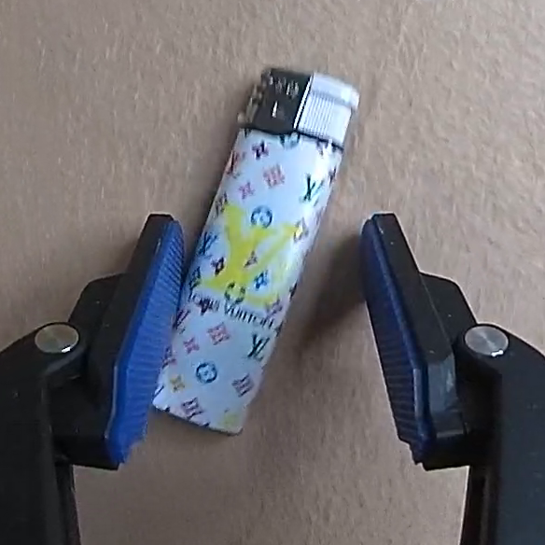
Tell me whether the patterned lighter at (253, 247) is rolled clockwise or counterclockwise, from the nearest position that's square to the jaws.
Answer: CW
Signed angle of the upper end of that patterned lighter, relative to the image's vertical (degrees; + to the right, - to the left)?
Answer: 20
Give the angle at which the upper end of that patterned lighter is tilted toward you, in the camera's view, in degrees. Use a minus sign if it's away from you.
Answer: 3
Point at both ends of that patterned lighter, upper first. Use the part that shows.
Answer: (316, 71) and (188, 421)
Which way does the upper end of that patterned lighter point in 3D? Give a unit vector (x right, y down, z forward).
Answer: x=0.34, y=-0.94, z=-0.07
